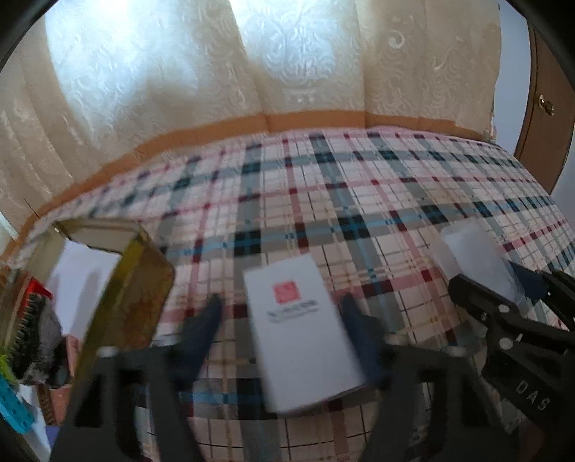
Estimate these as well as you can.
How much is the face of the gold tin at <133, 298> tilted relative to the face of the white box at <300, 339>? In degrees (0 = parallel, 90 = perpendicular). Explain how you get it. Normal (right, down, forward): [0.99, 0.03, -0.14]
Other normal: [-0.10, -0.67, -0.74]
Result: 89°
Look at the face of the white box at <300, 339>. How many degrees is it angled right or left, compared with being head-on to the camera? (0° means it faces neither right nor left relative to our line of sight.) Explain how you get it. Normal (right, down, forward): [-0.10, -0.67, -0.74]
Result: 3° left
